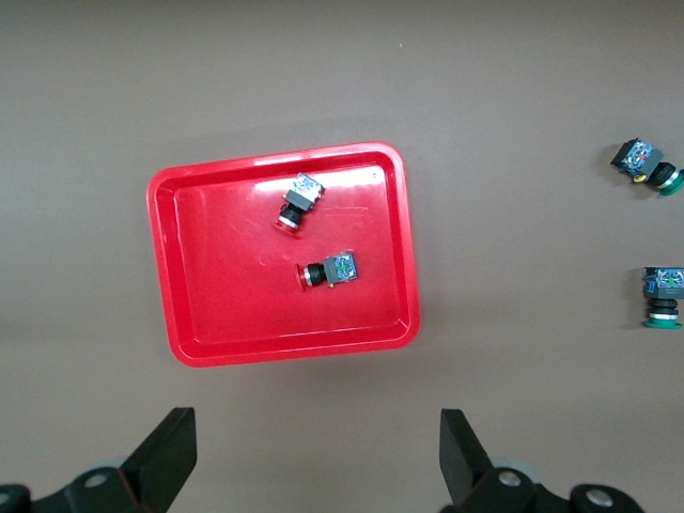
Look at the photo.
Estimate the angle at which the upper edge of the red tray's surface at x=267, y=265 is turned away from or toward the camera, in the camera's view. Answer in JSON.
{"direction": "toward", "degrees": 6}

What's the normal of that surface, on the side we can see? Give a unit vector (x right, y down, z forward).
x=-0.04, y=0.08, z=-1.00

